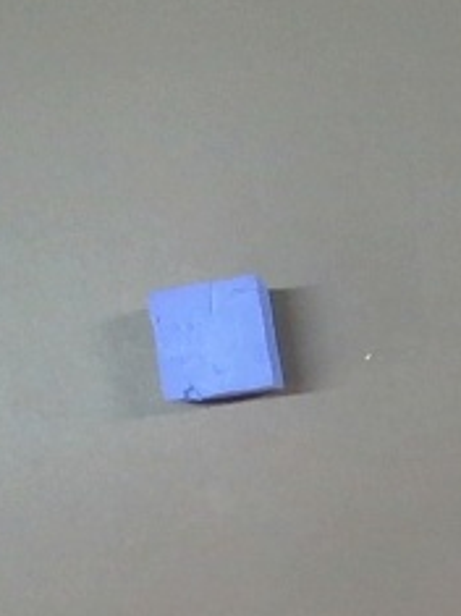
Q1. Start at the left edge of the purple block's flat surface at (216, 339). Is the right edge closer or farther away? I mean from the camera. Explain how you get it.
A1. Normal (right, down, forward): (-0.18, -0.14, -0.97)
Result: Closer

